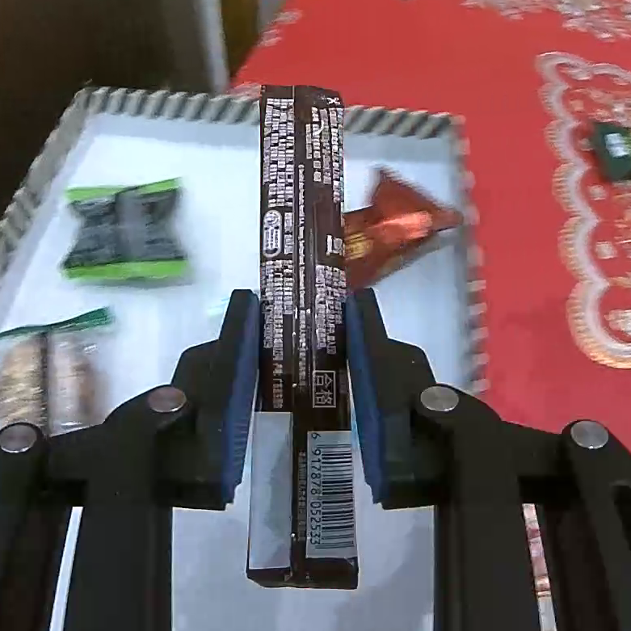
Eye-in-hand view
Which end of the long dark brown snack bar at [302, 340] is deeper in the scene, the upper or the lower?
The upper end.

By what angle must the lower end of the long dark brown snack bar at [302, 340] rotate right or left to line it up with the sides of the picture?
0 degrees.

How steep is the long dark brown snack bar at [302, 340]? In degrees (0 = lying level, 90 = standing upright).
11 degrees.

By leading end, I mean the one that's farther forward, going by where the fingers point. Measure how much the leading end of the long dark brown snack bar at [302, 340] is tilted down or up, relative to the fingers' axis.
Up by 43 degrees.

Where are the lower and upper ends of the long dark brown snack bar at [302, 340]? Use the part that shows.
[300, 590] and [304, 86]

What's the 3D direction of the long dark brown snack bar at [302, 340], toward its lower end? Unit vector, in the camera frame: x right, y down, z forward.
[0.00, 0.96, -0.26]

